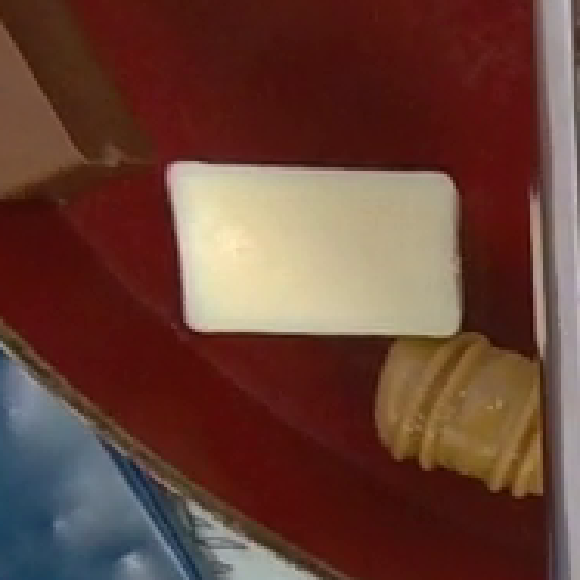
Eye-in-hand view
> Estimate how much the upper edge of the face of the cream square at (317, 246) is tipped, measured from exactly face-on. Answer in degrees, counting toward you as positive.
0
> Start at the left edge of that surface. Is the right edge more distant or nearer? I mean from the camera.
nearer
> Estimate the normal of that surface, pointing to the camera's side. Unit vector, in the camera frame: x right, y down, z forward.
(-0.21, 0.04, -0.98)
